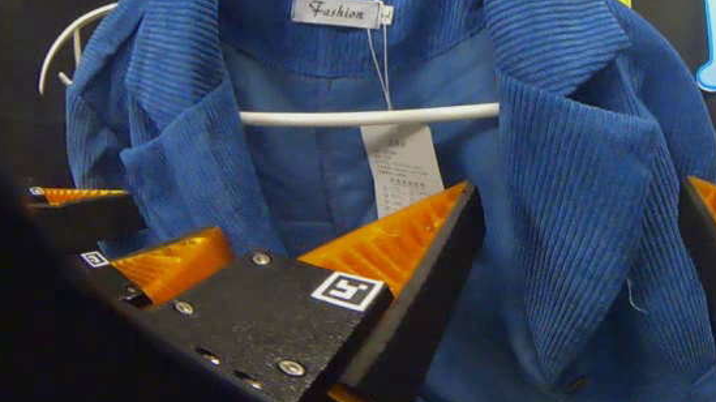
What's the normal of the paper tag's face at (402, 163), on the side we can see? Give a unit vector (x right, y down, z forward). [-0.42, 0.47, -0.78]
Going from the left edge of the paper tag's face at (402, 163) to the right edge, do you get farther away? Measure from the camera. Nope.
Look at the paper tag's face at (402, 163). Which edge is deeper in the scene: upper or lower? Lower.
